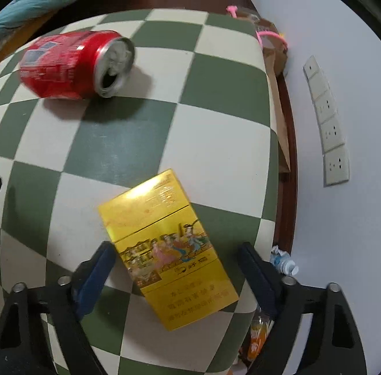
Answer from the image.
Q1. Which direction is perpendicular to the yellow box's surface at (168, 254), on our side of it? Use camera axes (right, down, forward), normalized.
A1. [0.07, -0.16, -0.98]

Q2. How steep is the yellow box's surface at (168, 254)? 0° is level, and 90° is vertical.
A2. 0 deg

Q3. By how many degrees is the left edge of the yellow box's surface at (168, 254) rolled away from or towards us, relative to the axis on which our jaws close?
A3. 1 deg away from us

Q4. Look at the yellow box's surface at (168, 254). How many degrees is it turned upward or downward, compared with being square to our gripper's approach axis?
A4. 22 deg upward

